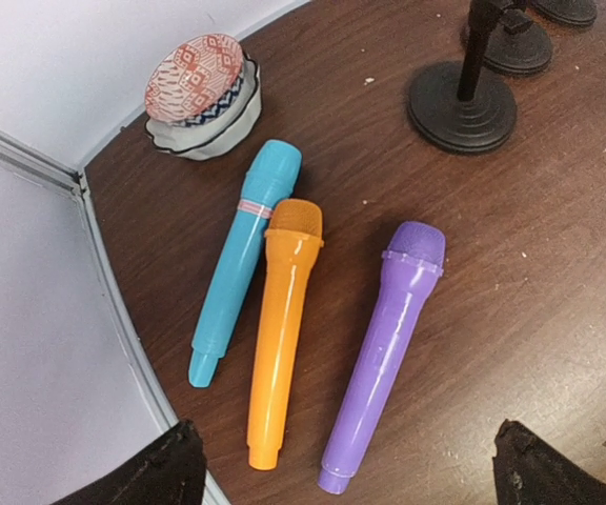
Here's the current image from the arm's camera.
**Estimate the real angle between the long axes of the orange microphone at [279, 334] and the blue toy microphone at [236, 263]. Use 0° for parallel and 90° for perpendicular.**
12 degrees

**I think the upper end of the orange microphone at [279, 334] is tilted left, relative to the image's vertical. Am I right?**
no

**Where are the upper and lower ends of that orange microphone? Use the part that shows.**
[302, 200] and [262, 470]

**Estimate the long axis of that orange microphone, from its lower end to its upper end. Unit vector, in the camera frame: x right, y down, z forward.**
[0.17, -0.98, 0.08]

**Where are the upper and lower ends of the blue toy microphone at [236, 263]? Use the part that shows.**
[285, 142] and [196, 387]

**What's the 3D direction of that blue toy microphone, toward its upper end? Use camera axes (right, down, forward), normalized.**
[0.36, -0.93, 0.02]

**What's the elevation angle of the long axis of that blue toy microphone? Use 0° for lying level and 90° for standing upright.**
5 degrees

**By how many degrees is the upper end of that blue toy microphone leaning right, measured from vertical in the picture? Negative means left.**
20

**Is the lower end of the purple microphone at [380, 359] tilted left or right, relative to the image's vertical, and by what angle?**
20 degrees left

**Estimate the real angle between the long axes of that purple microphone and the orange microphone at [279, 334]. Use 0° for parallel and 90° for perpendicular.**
10 degrees

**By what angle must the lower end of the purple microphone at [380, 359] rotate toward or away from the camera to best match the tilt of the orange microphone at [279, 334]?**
turn it 1 degree toward the camera

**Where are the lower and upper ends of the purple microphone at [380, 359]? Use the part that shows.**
[328, 492] and [425, 224]

